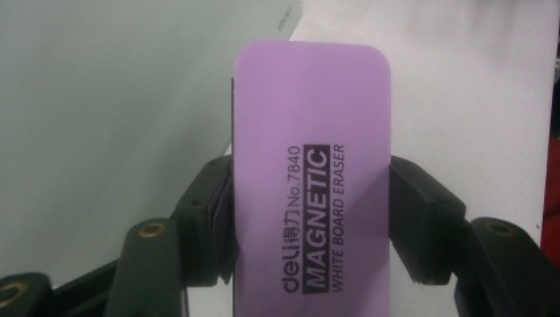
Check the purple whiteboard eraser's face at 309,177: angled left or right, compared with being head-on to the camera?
right
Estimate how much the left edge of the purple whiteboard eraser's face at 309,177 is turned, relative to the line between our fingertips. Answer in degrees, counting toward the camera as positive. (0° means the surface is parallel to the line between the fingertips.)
5
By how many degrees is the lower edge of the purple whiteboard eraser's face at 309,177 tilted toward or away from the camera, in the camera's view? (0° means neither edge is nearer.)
5 degrees toward
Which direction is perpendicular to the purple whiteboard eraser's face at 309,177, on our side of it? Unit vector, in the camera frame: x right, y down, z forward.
(0.08, -0.15, -0.99)
